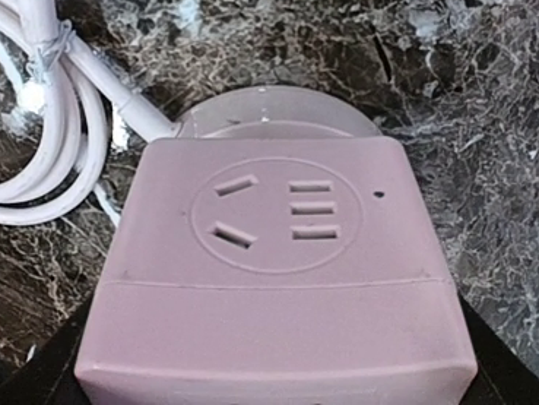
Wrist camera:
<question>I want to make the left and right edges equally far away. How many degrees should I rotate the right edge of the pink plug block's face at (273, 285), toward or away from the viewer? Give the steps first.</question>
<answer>Normal (right, down, forward): x=-0.01, y=-0.74, z=-0.68
Result: Turn it away from the viewer by 1 degree</answer>
